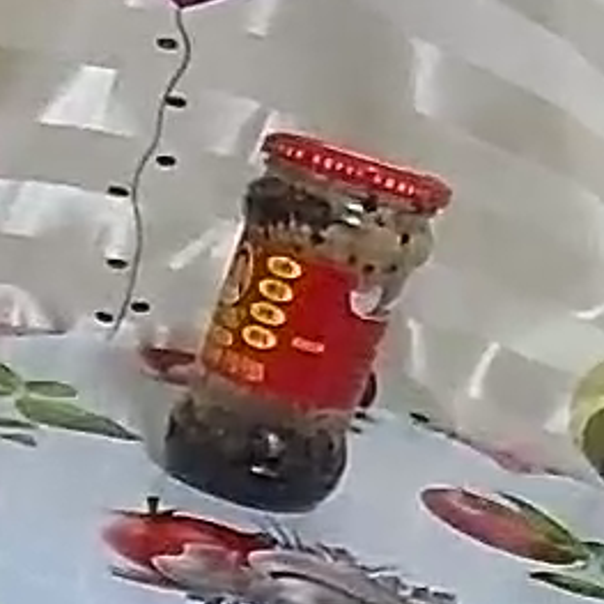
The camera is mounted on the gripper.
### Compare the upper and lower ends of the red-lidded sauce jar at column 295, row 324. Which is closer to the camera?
the upper end

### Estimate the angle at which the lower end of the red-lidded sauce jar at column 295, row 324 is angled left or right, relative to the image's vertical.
left by 17 degrees

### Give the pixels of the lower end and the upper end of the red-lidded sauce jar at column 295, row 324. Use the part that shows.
column 241, row 502 and column 352, row 149

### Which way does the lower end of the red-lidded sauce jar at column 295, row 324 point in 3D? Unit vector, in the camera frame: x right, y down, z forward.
[-0.27, 0.95, 0.16]

